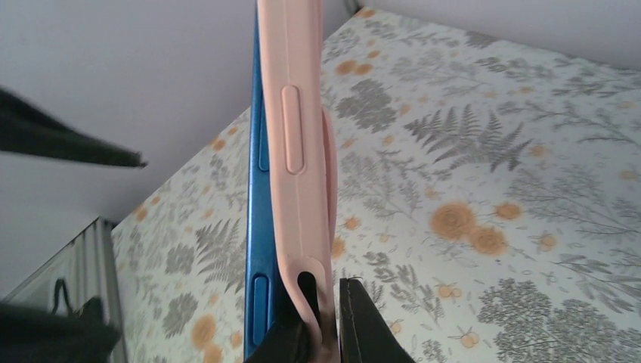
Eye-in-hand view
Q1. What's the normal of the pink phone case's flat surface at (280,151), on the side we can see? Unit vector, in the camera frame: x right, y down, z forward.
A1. [0.12, 0.08, -0.99]

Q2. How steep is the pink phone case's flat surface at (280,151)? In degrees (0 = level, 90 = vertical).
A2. 52°

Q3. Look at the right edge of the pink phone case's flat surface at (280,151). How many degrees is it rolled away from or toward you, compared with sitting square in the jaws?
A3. 9° away

